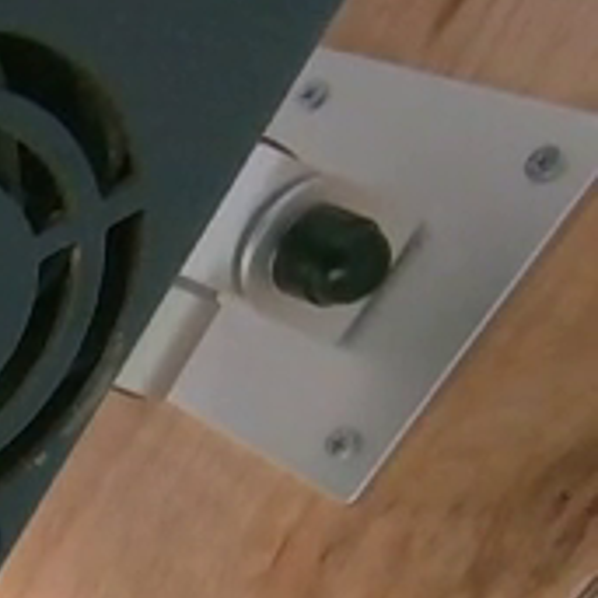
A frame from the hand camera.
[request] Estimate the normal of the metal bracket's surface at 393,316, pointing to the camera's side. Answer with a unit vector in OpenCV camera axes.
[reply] x=-0.57, y=-0.29, z=-0.77
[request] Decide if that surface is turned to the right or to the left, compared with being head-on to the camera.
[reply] To the left.
